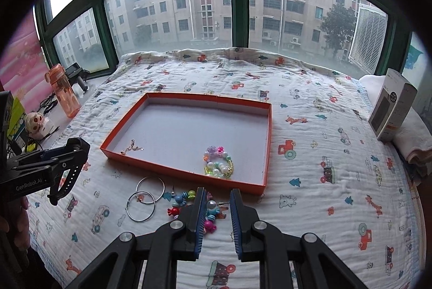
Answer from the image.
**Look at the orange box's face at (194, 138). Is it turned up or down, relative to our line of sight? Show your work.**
Normal (right, down, forward): [-0.05, -0.65, -0.75]
Result: Up

